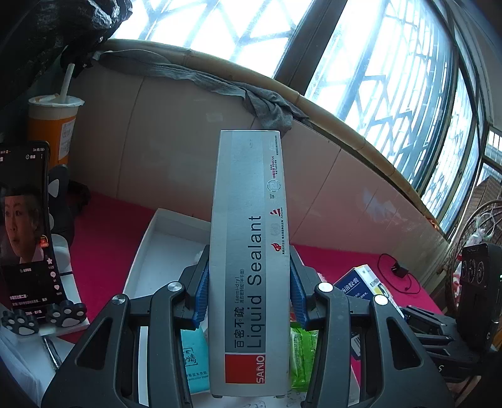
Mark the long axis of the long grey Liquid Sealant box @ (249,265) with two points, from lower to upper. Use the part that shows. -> (247,397) and (251,130)
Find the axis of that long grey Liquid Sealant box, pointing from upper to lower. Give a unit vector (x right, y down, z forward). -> (-0.01, 0.92, -0.39)
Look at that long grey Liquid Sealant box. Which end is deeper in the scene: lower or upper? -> upper
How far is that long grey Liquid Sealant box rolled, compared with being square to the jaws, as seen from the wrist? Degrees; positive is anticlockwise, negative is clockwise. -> -1
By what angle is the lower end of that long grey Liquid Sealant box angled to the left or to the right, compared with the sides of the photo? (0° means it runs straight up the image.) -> left by 1°
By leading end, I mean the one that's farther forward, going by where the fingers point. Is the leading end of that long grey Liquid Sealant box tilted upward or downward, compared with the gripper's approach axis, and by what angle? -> up by 52°
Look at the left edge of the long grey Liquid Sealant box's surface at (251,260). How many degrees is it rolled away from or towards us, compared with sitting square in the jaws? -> away by 3°
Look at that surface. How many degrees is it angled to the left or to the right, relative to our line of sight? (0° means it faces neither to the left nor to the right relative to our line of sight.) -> left by 2°
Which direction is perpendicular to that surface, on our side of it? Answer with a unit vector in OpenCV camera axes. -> (-0.03, -0.39, -0.92)
